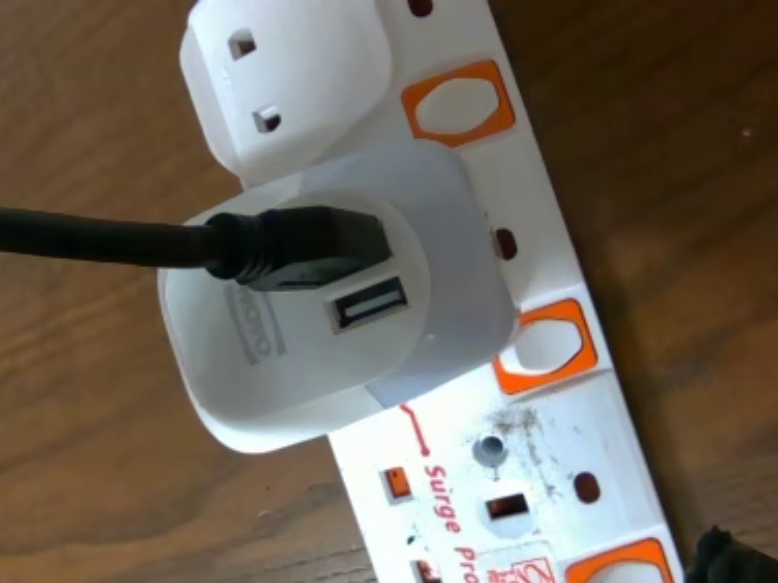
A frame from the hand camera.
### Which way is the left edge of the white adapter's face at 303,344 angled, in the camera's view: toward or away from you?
away from me

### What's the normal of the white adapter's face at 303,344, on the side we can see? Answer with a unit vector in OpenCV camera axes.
(-0.23, 0.02, -0.97)

